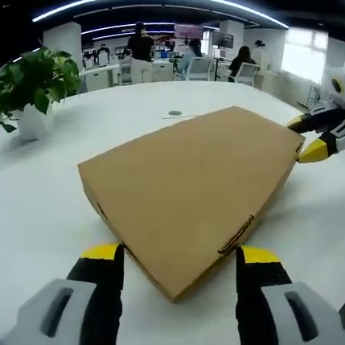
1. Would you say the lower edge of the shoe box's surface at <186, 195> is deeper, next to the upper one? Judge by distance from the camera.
nope
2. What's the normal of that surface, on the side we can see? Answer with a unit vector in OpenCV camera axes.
x=0.01, y=-0.75, z=-0.66
